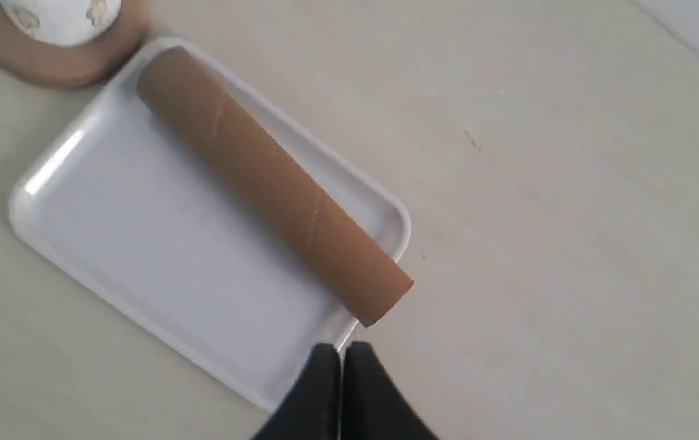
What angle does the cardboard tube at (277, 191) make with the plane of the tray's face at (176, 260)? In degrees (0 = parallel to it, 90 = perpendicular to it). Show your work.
Ends: lower (390, 308); upper (151, 61)
Axis, upper to lower (right, down, forward): (0.70, 0.72, -0.05)
Other normal: (0.20, -0.21, -0.96)
Result: 2°

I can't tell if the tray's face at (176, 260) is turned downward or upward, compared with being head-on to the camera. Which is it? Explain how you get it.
Normal (right, down, forward): (0.20, -0.21, -0.96)
Result: Up

